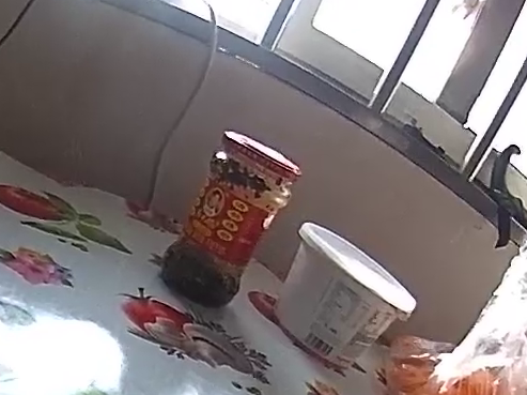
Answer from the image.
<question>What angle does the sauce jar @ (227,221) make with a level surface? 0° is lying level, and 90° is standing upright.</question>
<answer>89°</answer>
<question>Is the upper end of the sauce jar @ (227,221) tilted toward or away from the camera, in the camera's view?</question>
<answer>Toward</answer>
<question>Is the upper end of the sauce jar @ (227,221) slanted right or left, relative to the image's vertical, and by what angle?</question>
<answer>28° right</answer>
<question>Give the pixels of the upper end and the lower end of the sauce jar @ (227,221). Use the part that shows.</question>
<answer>(268,146) and (186,297)</answer>
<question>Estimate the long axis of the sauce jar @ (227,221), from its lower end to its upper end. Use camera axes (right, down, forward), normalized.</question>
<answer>[0.49, -0.85, -0.16]</answer>
